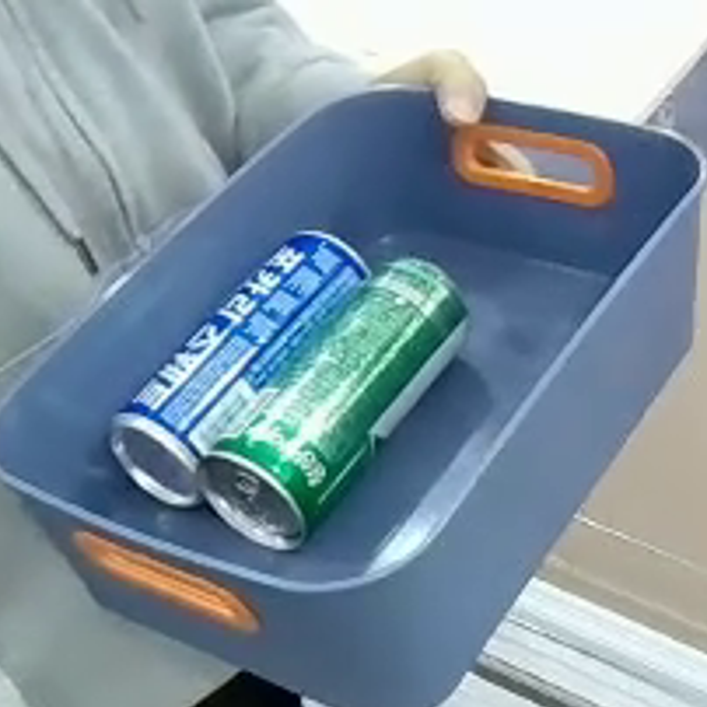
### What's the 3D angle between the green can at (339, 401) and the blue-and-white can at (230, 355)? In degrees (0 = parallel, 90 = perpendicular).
4°

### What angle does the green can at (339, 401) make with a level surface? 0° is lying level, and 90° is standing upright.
2°

